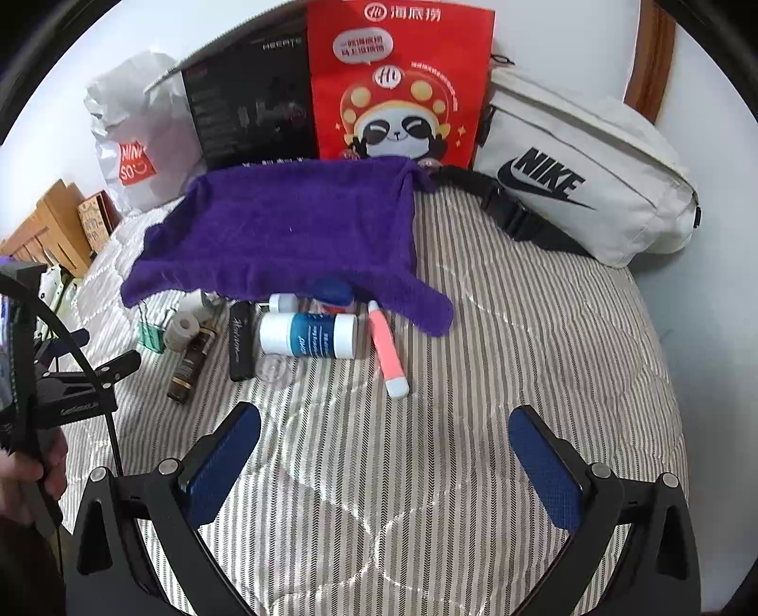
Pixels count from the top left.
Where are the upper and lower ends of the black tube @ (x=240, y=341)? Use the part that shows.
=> (x=240, y=301) and (x=243, y=382)
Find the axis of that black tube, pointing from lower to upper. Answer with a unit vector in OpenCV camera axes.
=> (-0.27, -0.79, 0.54)
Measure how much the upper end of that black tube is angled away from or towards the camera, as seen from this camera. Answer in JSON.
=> {"direction": "away", "degrees": 32}
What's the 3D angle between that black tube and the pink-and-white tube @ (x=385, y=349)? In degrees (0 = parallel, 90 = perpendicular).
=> 2°
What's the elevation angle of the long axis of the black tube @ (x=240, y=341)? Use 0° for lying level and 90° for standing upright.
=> 1°
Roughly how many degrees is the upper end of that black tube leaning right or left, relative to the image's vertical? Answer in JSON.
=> {"direction": "left", "degrees": 2}
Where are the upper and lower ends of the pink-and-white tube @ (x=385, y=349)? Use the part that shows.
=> (x=371, y=301) and (x=400, y=398)
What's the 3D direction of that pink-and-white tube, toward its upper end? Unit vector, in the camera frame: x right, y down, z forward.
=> (-0.25, -0.81, 0.54)
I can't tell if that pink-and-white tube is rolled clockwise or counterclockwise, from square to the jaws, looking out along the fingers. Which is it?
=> Counterclockwise
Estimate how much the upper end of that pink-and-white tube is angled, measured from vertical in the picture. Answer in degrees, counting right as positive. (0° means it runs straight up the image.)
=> -17
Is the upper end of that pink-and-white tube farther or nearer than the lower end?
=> Farther
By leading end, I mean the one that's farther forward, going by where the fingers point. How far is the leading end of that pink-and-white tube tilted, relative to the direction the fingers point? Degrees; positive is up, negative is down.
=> 45
